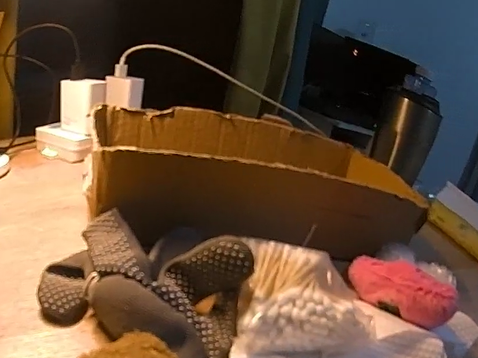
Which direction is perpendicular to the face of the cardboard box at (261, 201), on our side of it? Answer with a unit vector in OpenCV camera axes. x=0.28, y=0.54, z=-0.80
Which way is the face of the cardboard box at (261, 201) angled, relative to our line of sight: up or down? down
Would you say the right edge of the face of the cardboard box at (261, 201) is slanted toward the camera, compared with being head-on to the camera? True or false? false
